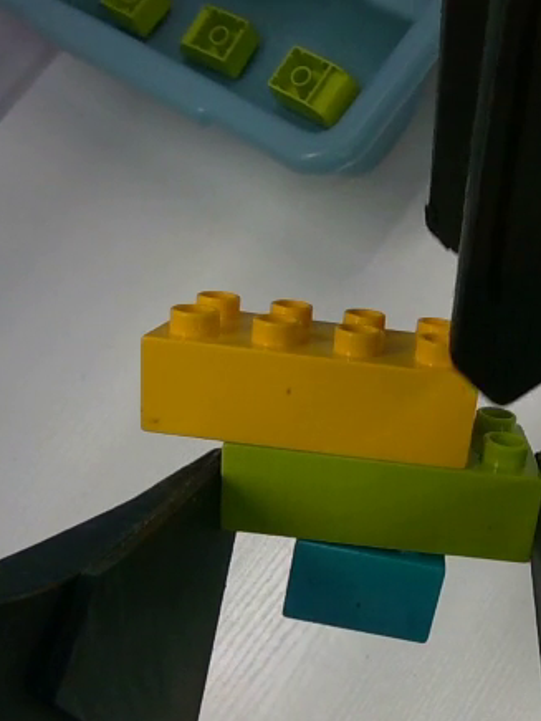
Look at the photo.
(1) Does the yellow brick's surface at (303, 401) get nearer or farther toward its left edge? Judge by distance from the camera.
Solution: farther
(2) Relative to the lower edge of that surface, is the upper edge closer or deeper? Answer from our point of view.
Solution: closer
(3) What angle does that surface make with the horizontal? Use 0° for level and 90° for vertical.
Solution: 32 degrees
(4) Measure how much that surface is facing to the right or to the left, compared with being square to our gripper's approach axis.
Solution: 2 degrees left
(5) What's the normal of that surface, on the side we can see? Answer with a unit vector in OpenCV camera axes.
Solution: x=-0.22, y=0.25, z=-0.94
